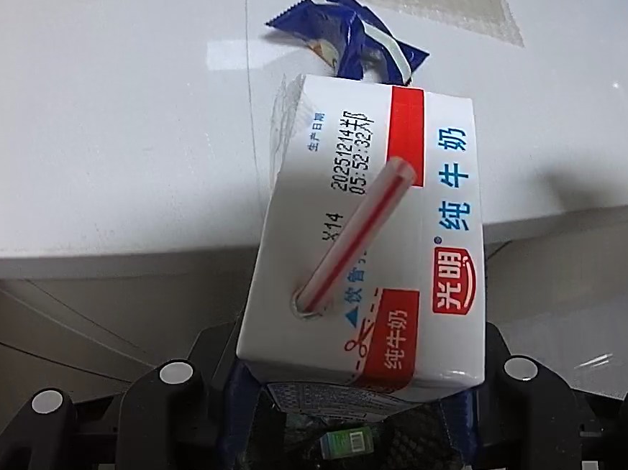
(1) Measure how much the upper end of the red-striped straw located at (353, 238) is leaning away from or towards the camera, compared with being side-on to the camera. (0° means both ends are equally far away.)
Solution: 5 deg towards the camera
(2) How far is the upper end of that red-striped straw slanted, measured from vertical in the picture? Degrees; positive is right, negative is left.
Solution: 36
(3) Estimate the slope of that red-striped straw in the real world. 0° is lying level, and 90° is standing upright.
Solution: 29 deg
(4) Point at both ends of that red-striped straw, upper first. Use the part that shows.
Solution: (408, 161) and (298, 314)
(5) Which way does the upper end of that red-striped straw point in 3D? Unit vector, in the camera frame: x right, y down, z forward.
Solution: [0.58, -0.81, -0.13]
